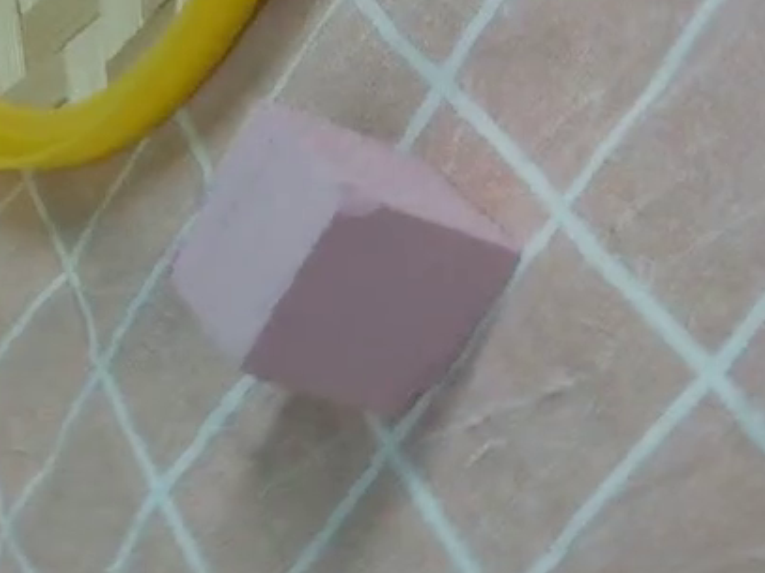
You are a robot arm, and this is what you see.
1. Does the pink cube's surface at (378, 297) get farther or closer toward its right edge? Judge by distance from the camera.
farther
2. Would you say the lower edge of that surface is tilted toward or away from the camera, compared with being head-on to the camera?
away
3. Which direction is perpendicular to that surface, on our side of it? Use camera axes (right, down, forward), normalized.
(0.39, 0.52, -0.76)
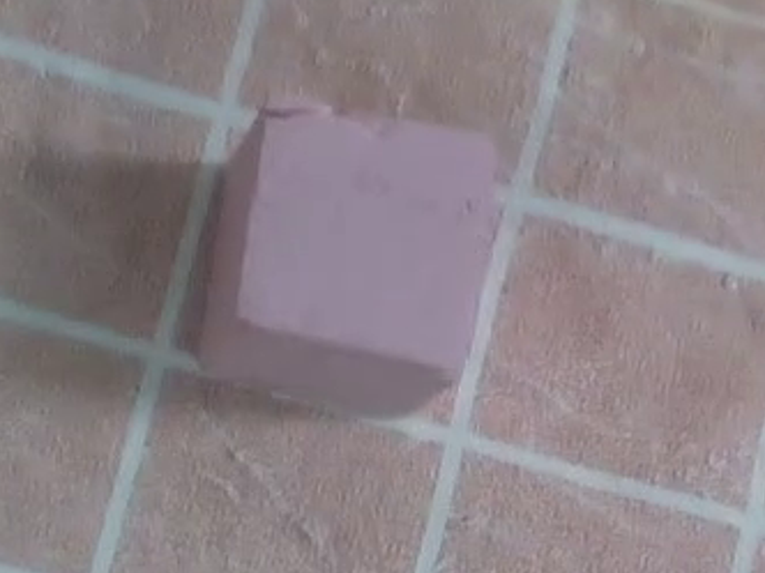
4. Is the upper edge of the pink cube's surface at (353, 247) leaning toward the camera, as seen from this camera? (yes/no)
no
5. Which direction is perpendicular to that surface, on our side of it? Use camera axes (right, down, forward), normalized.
(0.24, -0.28, -0.93)
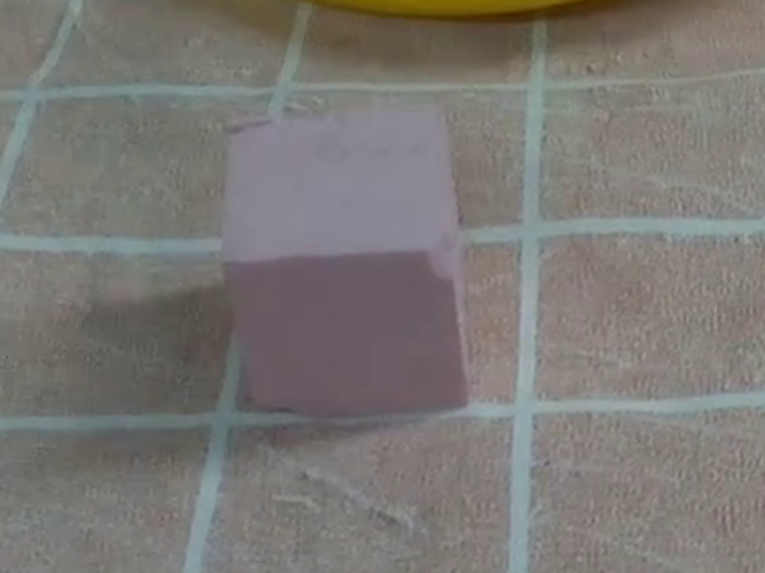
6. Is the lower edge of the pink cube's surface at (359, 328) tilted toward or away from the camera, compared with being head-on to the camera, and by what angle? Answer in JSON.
{"direction": "away", "degrees": 44}
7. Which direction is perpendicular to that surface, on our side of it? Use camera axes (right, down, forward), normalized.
(-0.04, 0.68, -0.73)
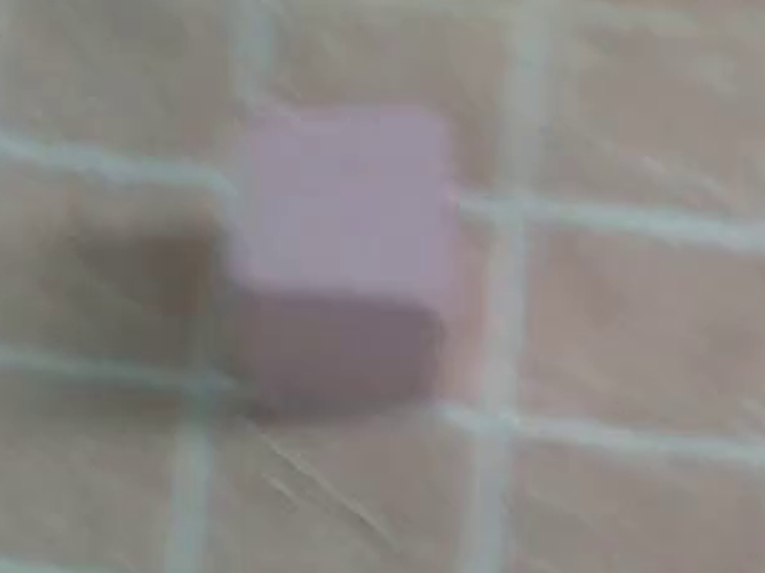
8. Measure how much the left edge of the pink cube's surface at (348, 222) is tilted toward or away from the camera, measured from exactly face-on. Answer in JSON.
{"direction": "toward", "degrees": 2}
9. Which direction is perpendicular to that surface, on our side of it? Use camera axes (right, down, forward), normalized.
(0.04, -0.49, -0.87)
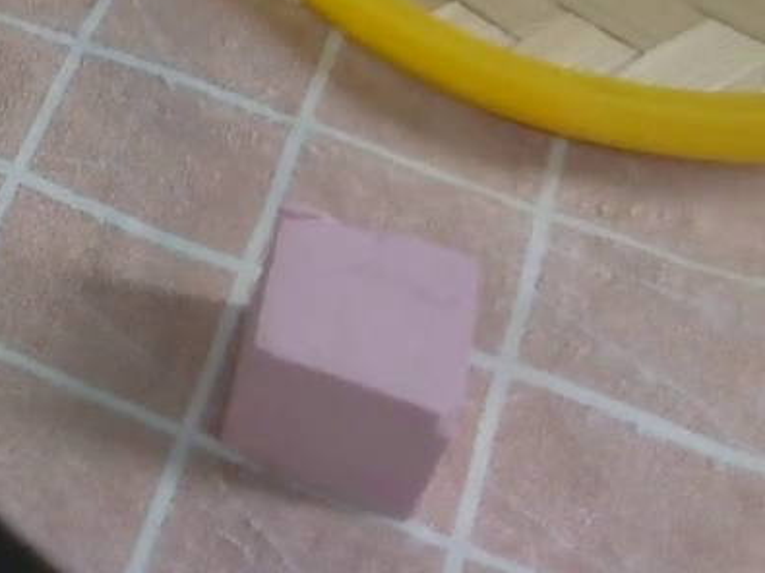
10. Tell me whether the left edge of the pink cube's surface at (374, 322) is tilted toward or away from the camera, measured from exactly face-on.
toward
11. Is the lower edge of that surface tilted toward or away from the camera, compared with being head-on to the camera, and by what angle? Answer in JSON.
{"direction": "toward", "degrees": 35}
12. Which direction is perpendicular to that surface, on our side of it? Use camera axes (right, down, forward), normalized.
(0.25, -0.58, -0.78)
